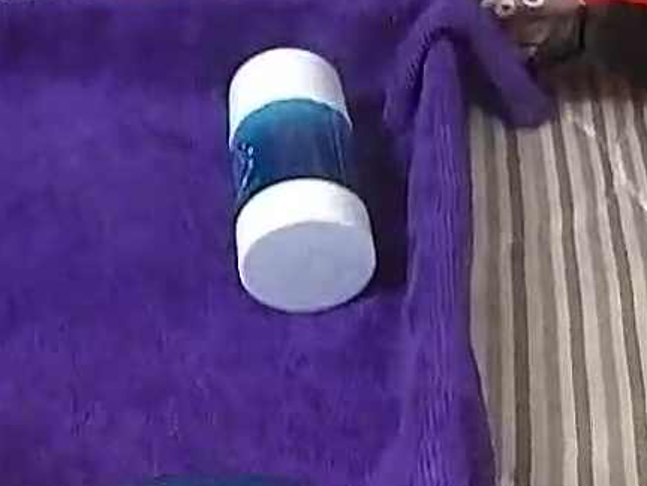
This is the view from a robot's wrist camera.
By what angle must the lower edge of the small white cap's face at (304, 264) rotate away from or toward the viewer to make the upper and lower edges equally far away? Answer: Turn it toward the viewer by 45 deg
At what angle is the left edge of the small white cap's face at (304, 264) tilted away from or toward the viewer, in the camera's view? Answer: Toward by 5 deg
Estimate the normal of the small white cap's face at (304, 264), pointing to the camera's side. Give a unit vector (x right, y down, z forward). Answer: [0.08, 0.69, -0.72]
